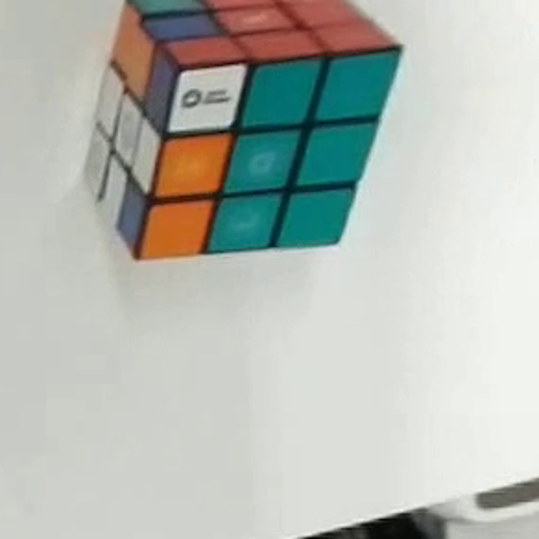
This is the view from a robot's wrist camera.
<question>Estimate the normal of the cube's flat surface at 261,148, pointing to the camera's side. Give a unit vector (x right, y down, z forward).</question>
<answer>(0.33, 0.49, -0.80)</answer>
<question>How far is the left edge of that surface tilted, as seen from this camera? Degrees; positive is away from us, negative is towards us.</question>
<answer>-22</answer>
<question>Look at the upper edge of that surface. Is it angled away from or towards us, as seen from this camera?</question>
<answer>towards us</answer>
